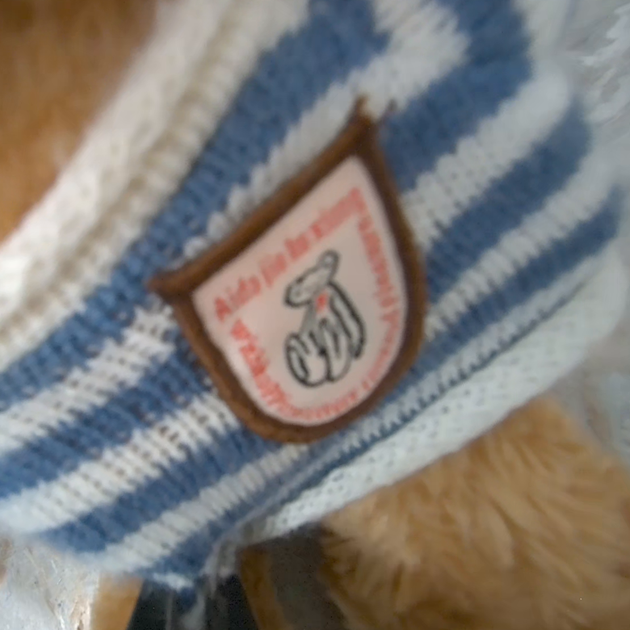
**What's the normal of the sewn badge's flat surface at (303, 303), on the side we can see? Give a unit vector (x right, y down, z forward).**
(0.46, 0.32, -0.83)

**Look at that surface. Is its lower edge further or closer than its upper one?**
further

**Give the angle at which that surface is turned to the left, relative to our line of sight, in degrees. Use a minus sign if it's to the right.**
-28

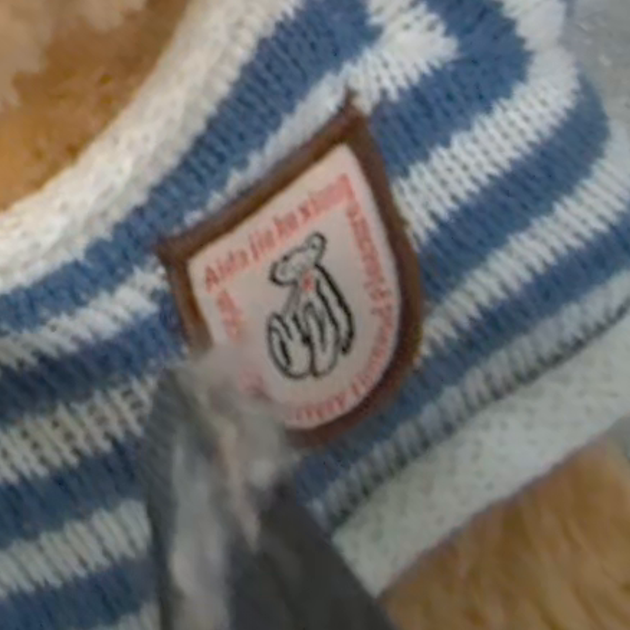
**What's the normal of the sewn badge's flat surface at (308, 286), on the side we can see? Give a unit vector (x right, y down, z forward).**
(0.49, 0.39, -0.78)

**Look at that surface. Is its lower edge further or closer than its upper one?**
further

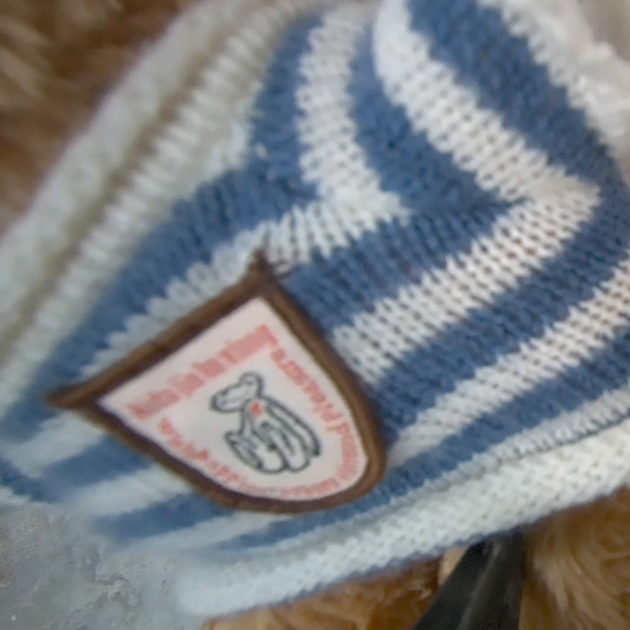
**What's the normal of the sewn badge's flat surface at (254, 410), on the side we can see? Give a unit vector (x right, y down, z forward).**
(-0.47, 0.50, -0.73)

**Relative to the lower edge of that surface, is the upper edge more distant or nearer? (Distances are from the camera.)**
nearer

